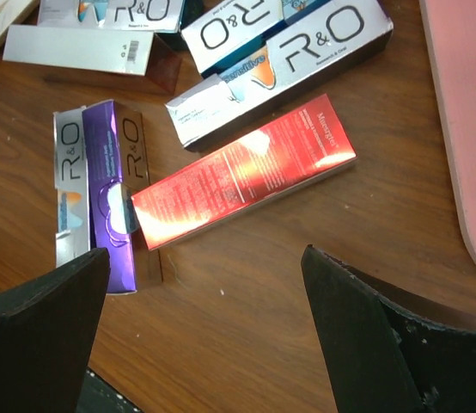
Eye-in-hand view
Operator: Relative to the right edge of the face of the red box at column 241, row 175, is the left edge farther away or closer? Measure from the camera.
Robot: farther away
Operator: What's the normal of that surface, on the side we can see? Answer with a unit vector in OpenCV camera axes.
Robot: (-0.30, -0.04, -0.95)
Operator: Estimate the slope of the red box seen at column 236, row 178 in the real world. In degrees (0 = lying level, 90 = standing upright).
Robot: 0°
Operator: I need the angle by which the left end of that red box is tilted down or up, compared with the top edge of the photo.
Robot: down by 27°
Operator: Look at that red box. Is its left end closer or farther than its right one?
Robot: farther
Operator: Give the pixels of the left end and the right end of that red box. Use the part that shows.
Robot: column 138, row 227 and column 342, row 125
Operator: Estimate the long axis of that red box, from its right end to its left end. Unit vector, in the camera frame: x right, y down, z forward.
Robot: (-0.87, 0.41, 0.26)
